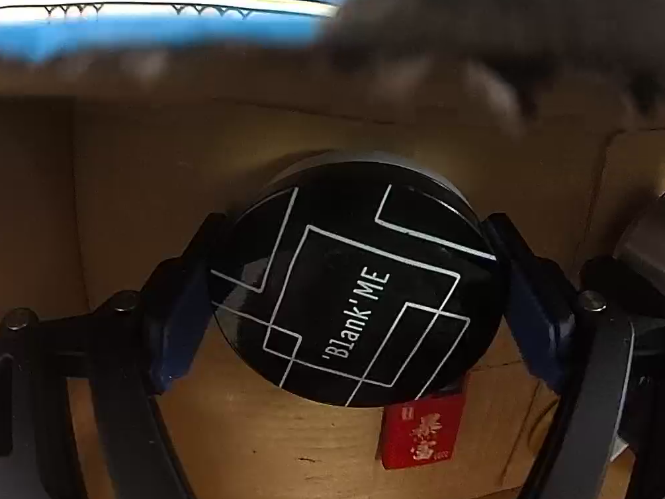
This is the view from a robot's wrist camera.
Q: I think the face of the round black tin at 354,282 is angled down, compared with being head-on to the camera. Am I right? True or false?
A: true
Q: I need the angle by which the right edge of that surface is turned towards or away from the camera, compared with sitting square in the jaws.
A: towards by 3°
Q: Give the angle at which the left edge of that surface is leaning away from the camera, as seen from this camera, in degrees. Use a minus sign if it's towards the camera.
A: 3
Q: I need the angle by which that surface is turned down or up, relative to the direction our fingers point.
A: up by 8°
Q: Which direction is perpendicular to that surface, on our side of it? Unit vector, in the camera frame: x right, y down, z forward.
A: (-0.10, 0.46, -0.88)
